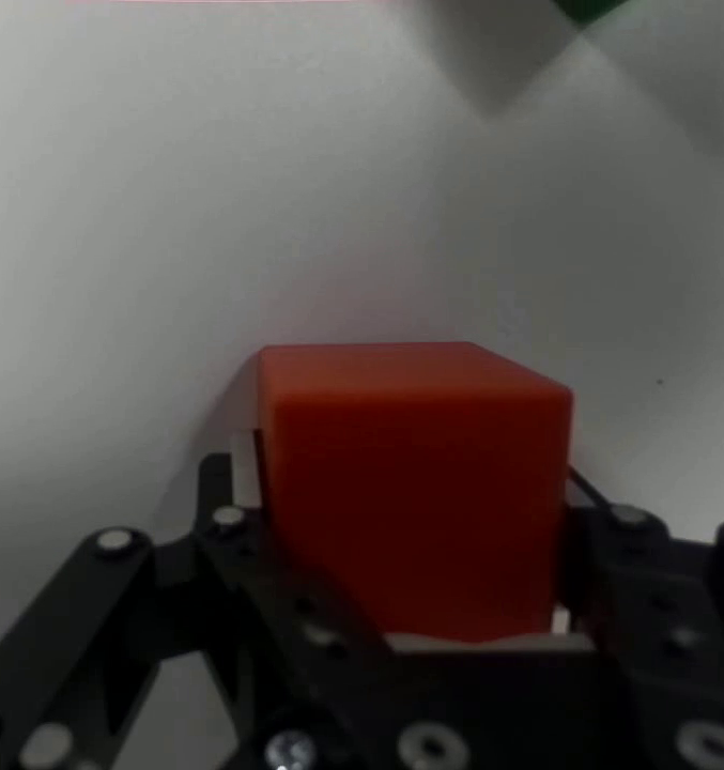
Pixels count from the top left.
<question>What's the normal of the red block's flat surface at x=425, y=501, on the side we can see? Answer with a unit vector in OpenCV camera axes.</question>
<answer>[0.18, 0.26, -0.95]</answer>
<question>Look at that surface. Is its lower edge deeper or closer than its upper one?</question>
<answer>Deeper</answer>
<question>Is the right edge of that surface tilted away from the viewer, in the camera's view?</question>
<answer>Yes</answer>
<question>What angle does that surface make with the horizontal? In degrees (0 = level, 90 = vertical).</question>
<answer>8 degrees</answer>
